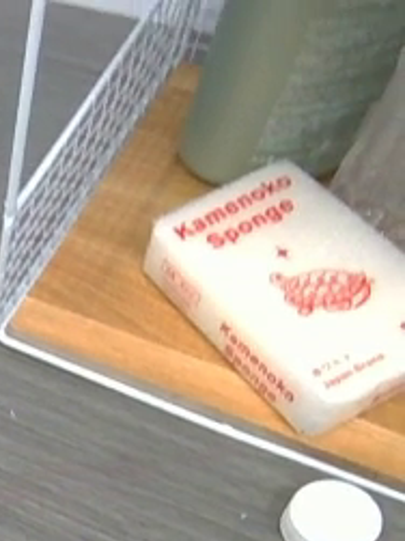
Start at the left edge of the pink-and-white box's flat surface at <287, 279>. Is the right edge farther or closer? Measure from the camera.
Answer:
farther
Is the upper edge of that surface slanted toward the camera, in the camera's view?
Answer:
no
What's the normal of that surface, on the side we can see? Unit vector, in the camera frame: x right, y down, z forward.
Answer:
(0.19, -0.63, -0.76)
